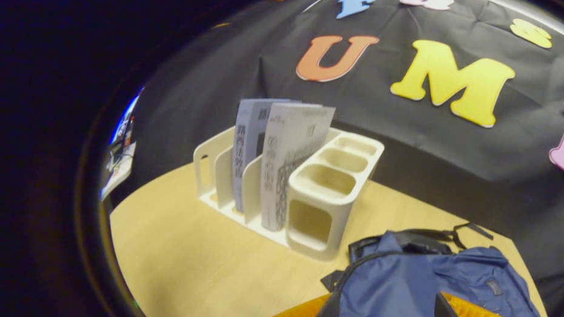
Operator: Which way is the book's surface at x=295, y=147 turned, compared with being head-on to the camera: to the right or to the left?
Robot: To the right
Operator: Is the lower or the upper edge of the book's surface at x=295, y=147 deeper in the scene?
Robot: The lower edge
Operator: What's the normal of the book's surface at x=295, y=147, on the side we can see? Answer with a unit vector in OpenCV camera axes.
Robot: x=0.81, y=0.28, z=-0.52
